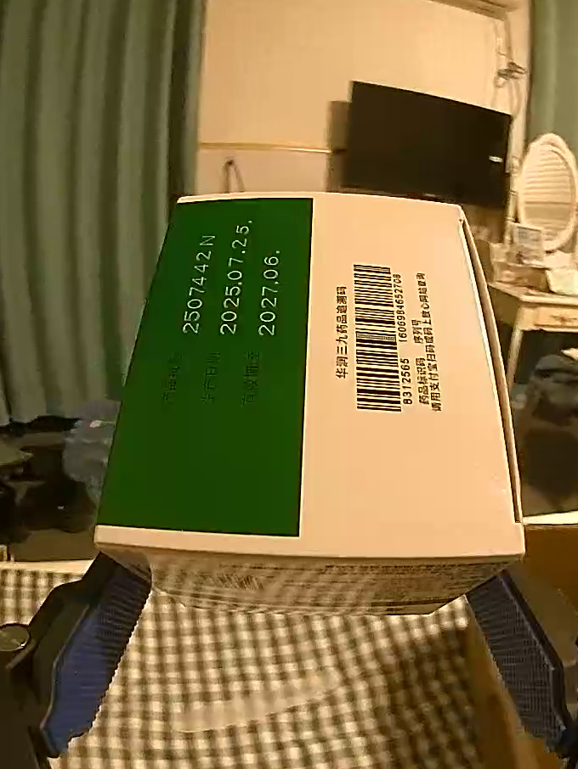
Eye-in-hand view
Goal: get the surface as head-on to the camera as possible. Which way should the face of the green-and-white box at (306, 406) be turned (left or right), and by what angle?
Turn it right by 1°.
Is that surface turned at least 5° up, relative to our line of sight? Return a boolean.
True
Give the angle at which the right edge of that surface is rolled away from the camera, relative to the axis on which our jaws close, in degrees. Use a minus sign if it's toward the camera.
-2
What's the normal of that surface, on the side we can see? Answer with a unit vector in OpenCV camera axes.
[-0.04, -0.52, -0.85]
